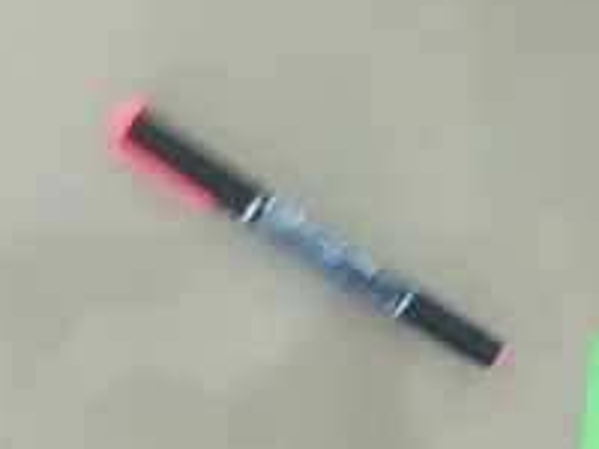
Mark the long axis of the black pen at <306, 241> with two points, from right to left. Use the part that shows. <505, 359> and <112, 115>
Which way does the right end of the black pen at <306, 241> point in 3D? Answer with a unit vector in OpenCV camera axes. (0.85, 0.52, 0.03)
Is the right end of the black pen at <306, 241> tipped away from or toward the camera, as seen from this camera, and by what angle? away by 3°
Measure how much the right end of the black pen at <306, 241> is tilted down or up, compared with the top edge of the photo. down by 32°
